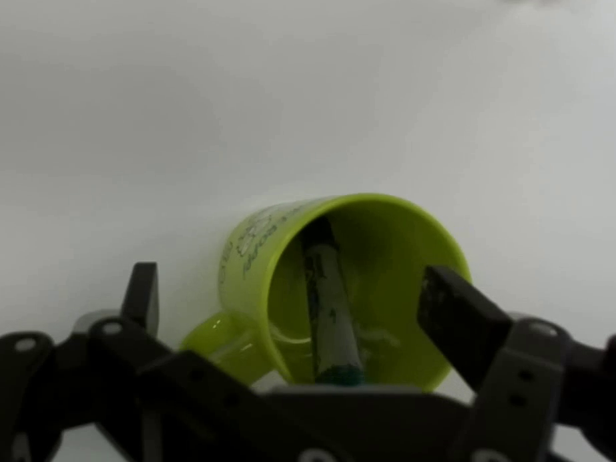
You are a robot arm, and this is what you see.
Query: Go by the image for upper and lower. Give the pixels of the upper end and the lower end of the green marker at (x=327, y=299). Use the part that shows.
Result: (x=314, y=218) and (x=341, y=386)
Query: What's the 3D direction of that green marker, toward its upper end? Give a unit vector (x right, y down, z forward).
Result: [-0.07, -0.56, 0.82]
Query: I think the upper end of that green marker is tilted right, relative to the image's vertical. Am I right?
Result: No
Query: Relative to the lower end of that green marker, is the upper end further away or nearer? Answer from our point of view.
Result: Further away
